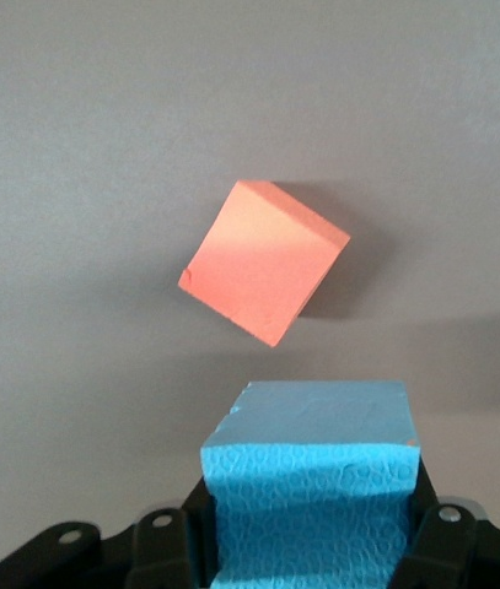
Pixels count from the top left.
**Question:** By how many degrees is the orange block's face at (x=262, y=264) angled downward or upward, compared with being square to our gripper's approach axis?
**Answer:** down by 7 degrees

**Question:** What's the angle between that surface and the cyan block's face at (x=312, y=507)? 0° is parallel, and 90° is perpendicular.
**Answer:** 7 degrees

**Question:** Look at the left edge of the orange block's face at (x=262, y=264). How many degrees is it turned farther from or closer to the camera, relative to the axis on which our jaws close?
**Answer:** farther by 6 degrees

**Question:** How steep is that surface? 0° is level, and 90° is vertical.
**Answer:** 0 degrees

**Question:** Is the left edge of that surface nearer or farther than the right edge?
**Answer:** farther

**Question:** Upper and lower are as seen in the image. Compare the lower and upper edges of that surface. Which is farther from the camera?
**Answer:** lower

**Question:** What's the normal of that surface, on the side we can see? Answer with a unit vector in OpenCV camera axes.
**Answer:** (-0.29, 0.23, -0.93)

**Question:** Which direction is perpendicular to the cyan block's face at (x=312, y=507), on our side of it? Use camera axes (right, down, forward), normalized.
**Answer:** (-0.24, 0.13, -0.96)

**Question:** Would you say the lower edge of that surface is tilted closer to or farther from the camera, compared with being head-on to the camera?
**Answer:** farther

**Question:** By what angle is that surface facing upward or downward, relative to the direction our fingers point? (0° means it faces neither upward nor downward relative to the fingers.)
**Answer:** down by 1 degree

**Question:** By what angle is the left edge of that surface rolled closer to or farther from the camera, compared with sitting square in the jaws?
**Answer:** farther by 2 degrees

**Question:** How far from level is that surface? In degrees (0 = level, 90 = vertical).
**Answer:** 7 degrees

